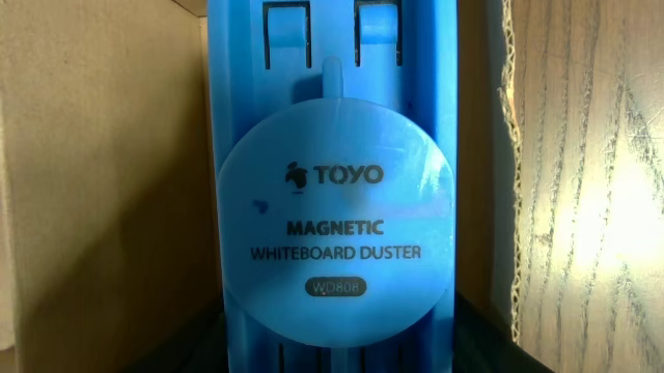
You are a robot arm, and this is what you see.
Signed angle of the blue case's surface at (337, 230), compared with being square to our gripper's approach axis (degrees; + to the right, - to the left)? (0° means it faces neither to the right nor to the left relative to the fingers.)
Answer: -3
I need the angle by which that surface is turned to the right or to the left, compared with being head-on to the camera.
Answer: Left by 2°.
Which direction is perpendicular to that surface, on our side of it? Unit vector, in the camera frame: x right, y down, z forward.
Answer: x=-0.05, y=0.06, z=-1.00
